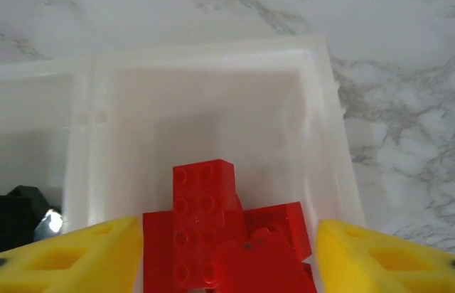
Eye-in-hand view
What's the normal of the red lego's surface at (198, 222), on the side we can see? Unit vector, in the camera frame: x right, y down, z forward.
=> (-0.12, -0.25, -0.96)
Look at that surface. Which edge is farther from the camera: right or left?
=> left
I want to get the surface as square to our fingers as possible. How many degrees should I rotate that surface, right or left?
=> turn it 9 degrees right
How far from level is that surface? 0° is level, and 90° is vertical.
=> 6 degrees
